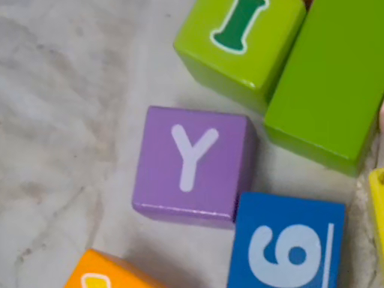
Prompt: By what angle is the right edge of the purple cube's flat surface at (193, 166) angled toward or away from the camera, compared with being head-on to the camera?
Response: Toward by 20 degrees

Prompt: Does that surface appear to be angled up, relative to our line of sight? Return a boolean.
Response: True

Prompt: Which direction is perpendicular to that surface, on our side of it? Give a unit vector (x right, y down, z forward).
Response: (-0.33, -0.35, -0.88)

